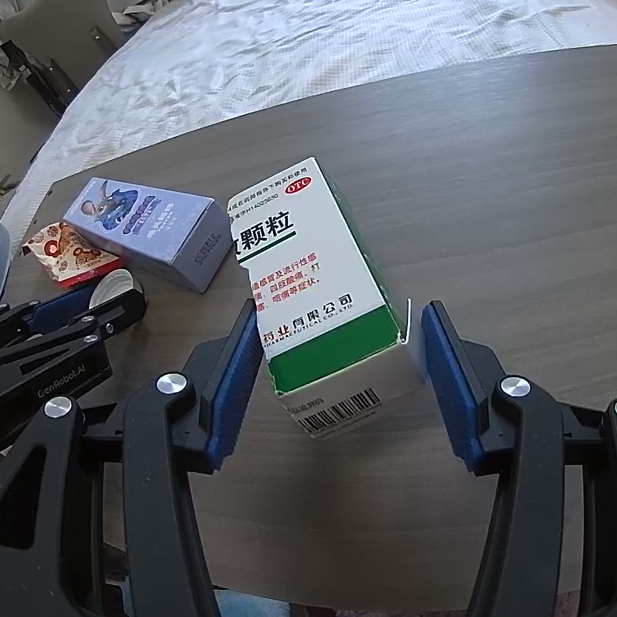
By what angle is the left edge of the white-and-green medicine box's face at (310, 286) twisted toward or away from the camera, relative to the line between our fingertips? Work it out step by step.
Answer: Normal (right, down, forward): (-0.38, -0.40, -0.83)
Line between the fingertips: (1.00, 0.01, -0.09)
Result: Away by 18°.
